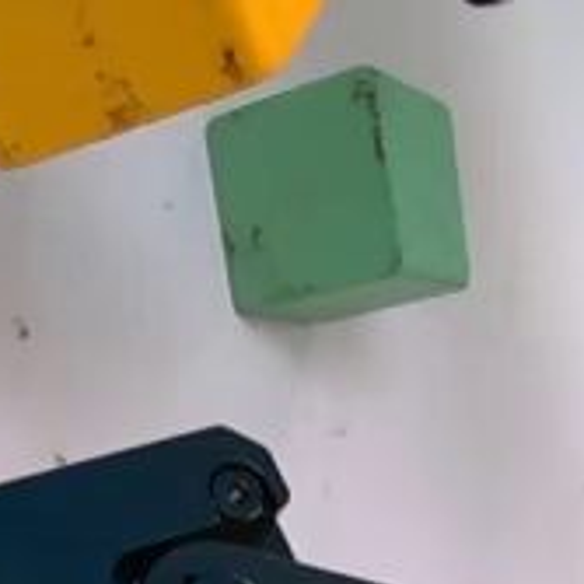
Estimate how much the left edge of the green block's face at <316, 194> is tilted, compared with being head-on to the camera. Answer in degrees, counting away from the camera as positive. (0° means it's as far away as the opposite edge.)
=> 25
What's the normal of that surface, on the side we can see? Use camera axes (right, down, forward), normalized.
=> x=-0.44, y=-0.05, z=-0.90
